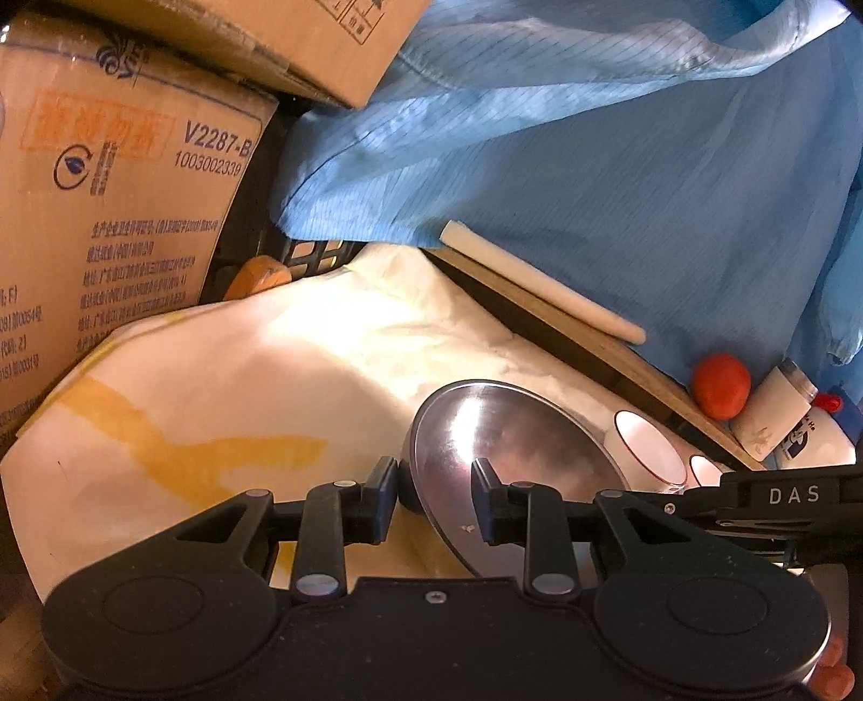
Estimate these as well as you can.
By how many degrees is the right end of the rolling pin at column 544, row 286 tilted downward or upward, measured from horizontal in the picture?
down by 29°
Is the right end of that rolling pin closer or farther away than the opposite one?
farther away
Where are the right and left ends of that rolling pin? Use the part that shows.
column 643, row 344 and column 441, row 233
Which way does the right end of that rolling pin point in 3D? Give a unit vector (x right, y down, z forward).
[0.90, 0.41, 0.11]
